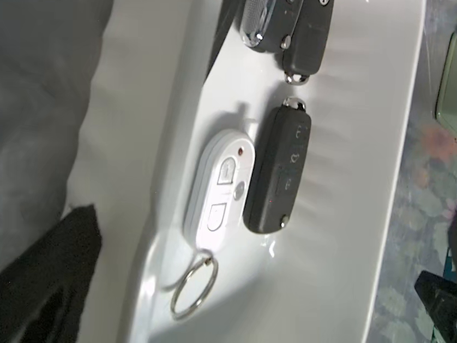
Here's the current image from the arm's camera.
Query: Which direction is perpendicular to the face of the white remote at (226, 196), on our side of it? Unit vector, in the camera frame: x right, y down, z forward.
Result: [0.69, 0.41, -0.60]
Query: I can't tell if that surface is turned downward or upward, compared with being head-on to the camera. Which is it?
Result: Down
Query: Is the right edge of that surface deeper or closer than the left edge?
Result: Deeper
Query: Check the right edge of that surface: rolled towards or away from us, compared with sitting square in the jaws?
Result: Away
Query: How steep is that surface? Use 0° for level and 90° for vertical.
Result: 4 deg
